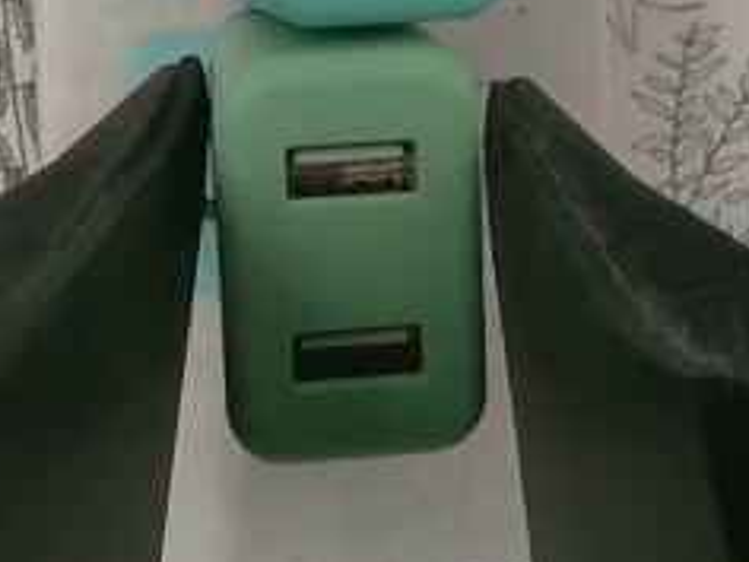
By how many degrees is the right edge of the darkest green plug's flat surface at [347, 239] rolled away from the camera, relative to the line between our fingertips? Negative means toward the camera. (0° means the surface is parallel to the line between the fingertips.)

8

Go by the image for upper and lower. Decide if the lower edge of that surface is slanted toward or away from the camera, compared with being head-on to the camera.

Away from the camera

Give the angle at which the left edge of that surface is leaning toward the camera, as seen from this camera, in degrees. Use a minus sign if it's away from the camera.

7

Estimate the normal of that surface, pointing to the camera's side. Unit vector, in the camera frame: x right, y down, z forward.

(0.15, 0.29, -0.94)

